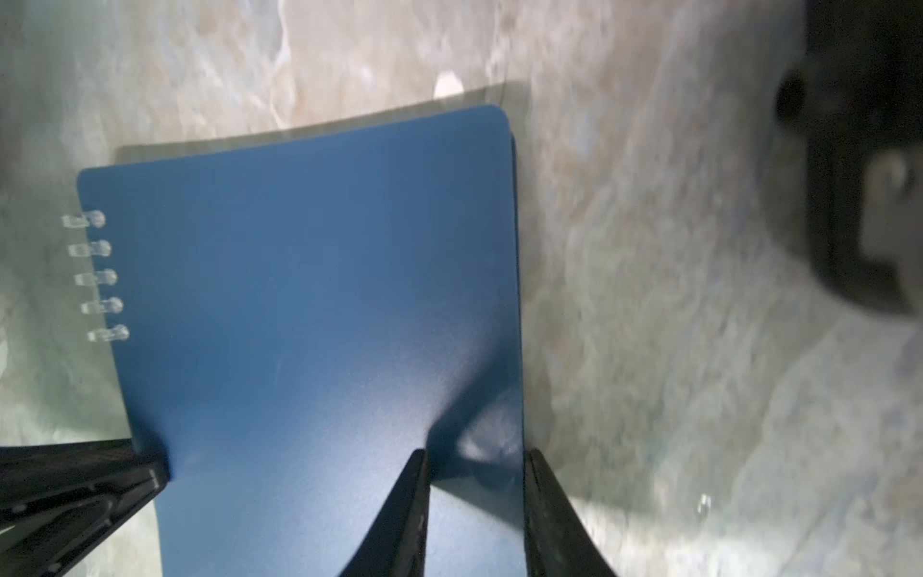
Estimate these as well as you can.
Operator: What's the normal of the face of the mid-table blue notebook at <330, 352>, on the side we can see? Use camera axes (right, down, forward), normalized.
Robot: (-0.21, 0.15, -0.97)
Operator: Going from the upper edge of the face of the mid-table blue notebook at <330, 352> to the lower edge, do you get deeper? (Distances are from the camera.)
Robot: yes
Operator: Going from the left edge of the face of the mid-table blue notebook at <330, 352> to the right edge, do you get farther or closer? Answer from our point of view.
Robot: closer
